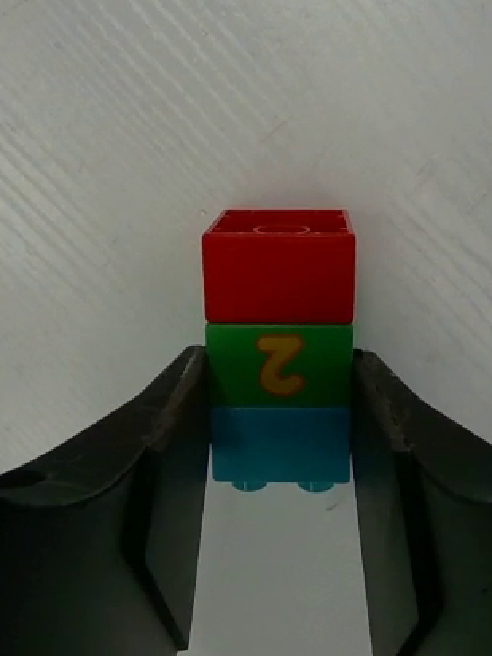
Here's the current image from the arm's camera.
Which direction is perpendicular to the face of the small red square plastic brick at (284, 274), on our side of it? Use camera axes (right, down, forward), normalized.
(-0.08, 0.31, -0.95)
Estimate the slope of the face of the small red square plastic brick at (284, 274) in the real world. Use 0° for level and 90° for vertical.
2°
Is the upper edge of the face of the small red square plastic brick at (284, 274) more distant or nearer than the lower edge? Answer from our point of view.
nearer
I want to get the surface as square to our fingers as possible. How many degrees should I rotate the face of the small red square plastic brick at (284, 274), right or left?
turn it right by 1°
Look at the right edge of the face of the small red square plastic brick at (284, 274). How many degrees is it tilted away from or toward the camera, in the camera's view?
toward by 1°
